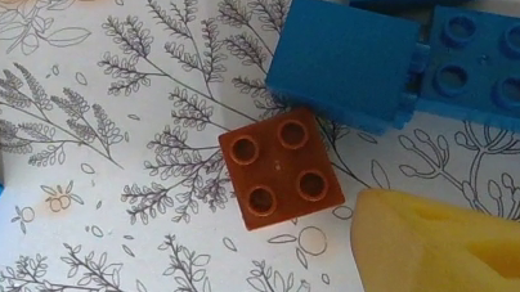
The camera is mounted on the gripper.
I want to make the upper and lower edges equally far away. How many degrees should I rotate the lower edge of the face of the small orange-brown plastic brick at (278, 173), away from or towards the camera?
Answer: turn it 5 deg away from the camera
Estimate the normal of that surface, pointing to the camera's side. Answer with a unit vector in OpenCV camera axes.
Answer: x=-0.12, y=-0.13, z=-0.98
